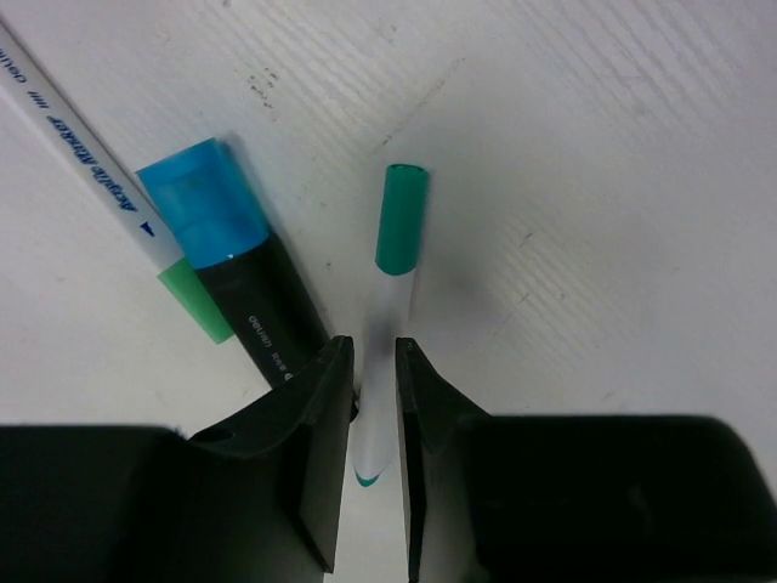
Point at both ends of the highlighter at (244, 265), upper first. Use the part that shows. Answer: (177, 152) and (306, 368)
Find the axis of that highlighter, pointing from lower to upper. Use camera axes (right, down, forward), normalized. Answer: [-0.39, -0.83, -0.40]
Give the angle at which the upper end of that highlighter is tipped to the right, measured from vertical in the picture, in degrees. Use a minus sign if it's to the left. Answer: -31
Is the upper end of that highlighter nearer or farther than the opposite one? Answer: nearer
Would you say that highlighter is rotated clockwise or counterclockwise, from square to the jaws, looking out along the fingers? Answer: CCW
